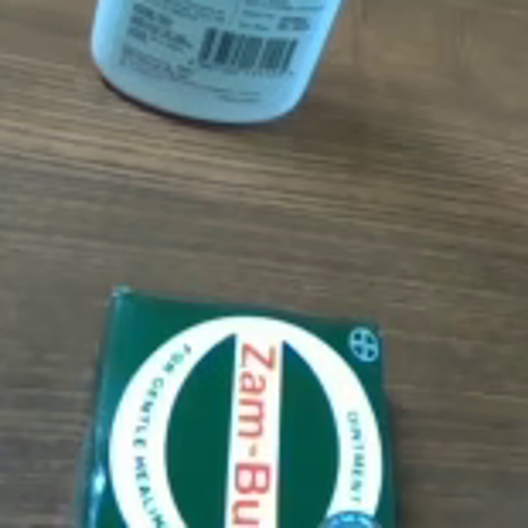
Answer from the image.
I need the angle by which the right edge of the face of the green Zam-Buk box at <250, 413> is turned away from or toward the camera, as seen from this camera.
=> 14 deg away from the camera
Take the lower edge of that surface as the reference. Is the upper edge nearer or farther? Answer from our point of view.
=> farther
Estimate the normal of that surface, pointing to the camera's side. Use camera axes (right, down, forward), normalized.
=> x=0.23, y=-0.52, z=-0.83
